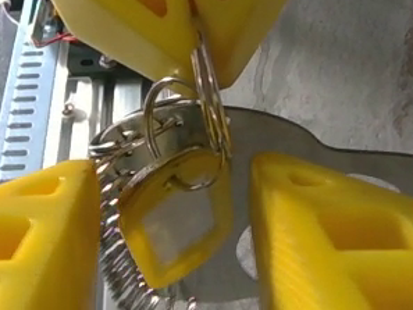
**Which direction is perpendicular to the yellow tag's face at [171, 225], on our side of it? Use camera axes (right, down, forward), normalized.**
[0.32, 0.56, -0.76]

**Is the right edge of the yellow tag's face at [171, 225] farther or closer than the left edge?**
farther

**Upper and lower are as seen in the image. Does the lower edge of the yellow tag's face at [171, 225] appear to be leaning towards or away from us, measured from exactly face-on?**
away from us

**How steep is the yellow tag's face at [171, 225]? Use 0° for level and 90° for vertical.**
62 degrees

